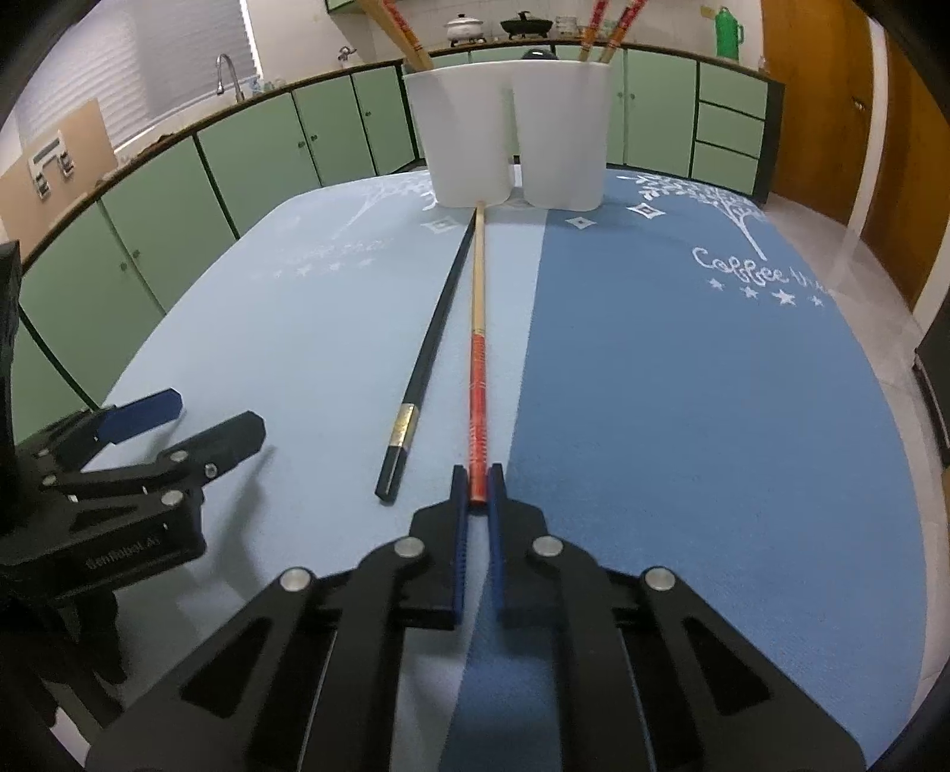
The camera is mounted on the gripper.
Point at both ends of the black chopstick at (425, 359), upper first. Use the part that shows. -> (475, 217) and (382, 503)
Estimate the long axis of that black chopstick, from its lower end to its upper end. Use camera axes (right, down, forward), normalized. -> x=0.15, y=-0.77, z=0.62
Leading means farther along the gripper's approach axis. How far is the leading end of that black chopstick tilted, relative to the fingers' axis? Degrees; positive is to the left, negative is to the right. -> -10
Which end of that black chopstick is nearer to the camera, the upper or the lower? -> lower
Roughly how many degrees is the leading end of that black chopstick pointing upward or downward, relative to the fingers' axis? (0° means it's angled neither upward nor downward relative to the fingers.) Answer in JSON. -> {"direction": "up", "degrees": 37}
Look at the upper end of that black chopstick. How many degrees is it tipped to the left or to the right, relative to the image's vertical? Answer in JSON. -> {"direction": "right", "degrees": 18}
